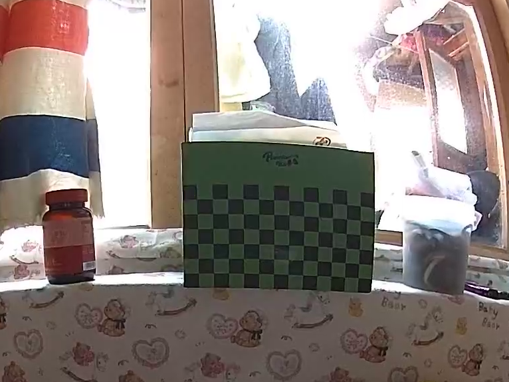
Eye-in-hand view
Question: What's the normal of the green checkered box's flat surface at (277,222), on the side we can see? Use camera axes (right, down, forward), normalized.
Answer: x=0.09, y=-0.07, z=-0.99

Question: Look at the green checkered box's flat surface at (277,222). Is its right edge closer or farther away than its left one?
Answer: farther away

